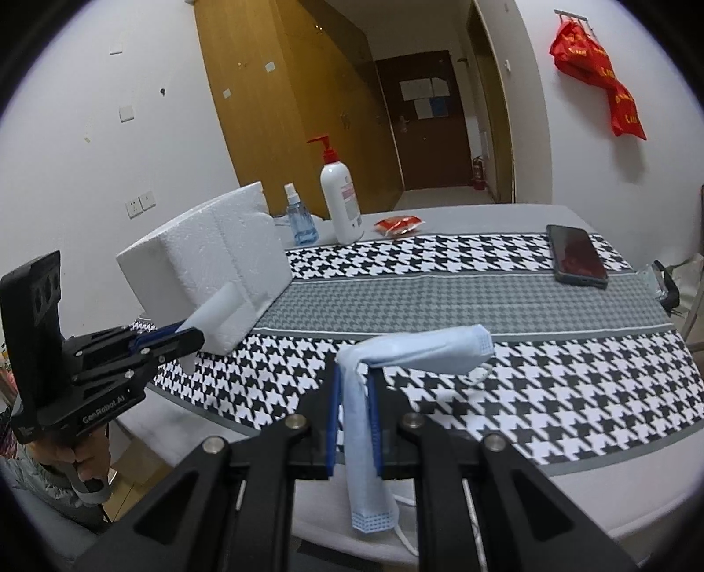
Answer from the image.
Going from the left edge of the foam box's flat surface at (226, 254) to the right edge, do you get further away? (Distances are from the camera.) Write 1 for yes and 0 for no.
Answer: 1
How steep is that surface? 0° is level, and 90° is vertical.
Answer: 90 degrees
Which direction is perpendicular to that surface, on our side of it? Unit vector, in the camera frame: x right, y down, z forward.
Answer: (0.92, -0.02, -0.39)
